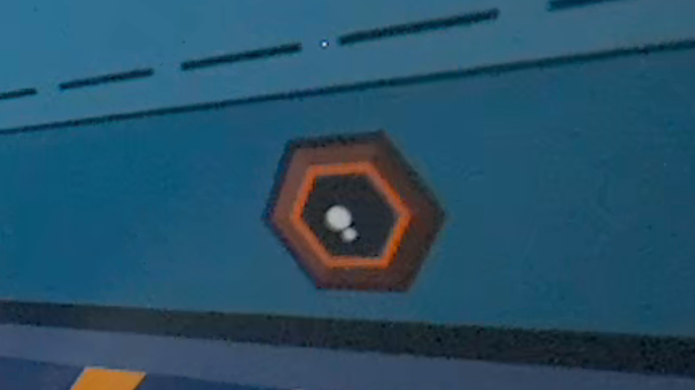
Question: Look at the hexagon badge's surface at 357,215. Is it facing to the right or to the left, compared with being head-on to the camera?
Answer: left

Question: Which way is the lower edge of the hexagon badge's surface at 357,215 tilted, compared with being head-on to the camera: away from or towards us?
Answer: away

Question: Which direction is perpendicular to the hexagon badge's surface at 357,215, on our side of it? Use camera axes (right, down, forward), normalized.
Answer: x=-0.59, y=0.52, z=-0.62

